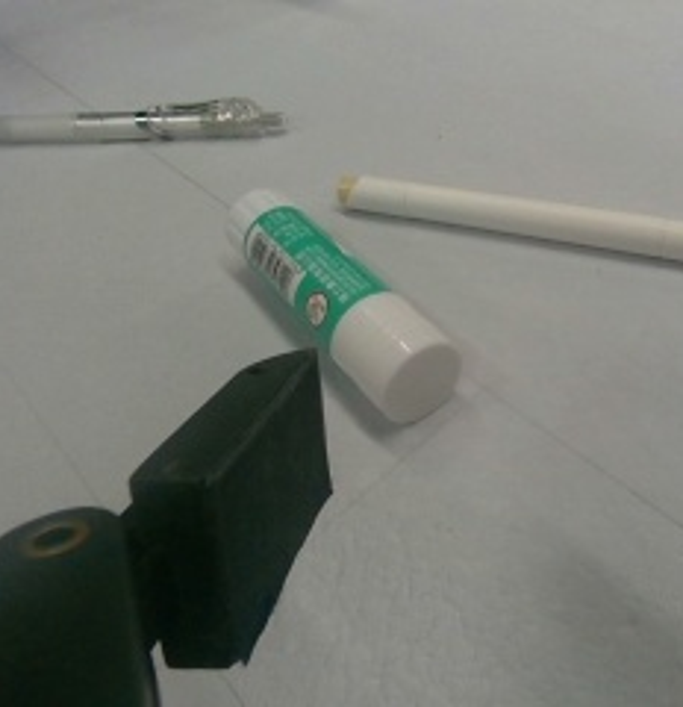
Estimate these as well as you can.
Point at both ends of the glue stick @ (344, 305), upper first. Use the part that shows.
(239, 200) and (442, 403)

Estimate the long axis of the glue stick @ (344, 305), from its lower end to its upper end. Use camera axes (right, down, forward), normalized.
(-0.51, -0.57, 0.64)

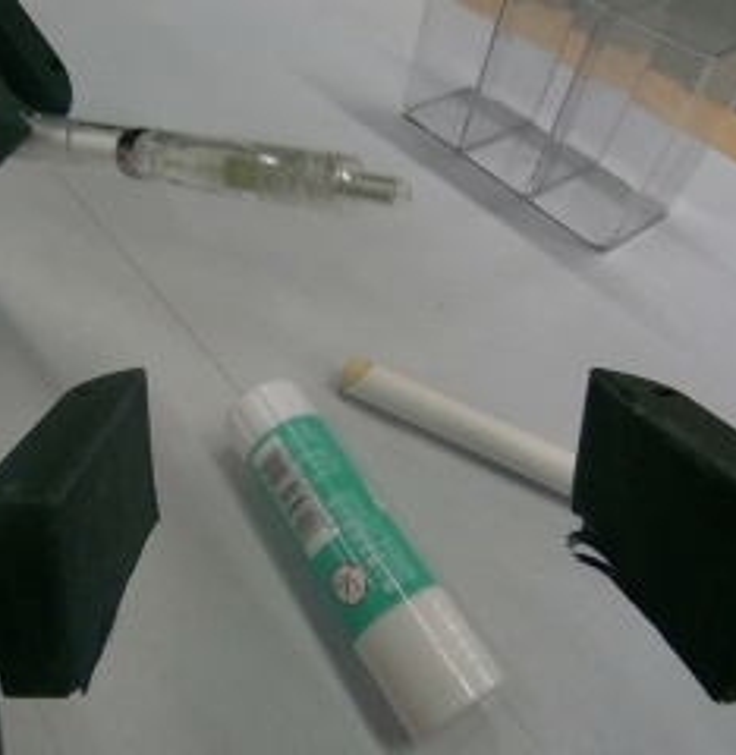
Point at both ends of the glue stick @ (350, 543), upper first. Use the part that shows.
(251, 391) and (461, 714)

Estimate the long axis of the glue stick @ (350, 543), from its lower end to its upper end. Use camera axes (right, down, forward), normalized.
(-0.55, -0.71, 0.45)

